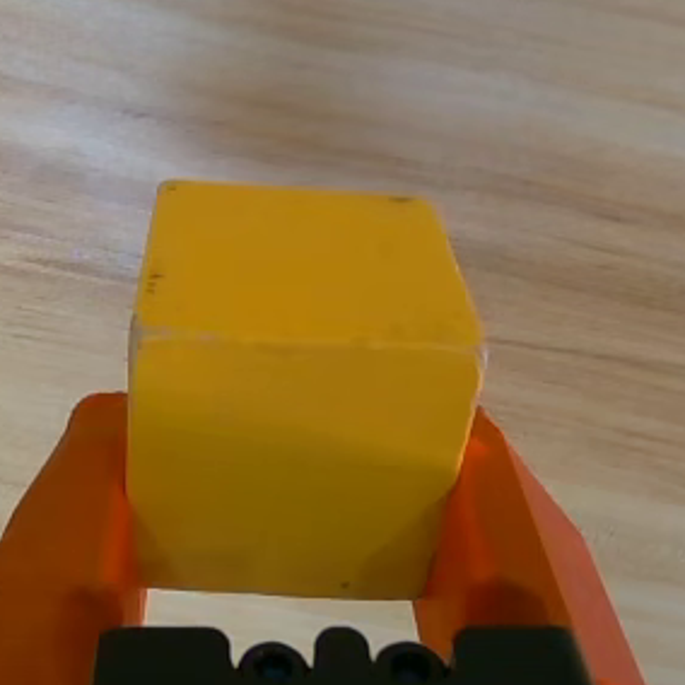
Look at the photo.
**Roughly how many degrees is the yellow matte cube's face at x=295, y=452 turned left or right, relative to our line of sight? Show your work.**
Normal (right, down, forward): [0.10, 0.50, -0.86]
Result: 4 deg right.

